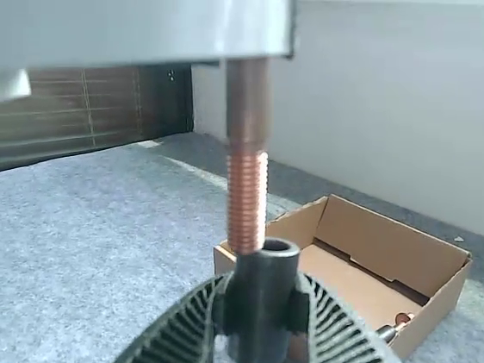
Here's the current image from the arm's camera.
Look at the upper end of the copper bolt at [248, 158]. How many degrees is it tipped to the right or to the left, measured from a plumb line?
to the right by 1°

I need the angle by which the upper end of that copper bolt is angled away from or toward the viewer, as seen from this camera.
toward the viewer by 4°

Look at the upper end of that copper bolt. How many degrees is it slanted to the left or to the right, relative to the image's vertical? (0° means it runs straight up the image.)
to the right by 1°

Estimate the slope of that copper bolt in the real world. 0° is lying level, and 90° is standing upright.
74°

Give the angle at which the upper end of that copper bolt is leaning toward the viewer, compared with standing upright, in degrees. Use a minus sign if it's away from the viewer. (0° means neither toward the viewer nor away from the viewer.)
-16

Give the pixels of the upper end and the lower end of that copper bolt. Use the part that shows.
[249, 57] and [247, 253]

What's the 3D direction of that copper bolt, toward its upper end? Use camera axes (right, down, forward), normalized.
(0.01, -0.99, -0.12)

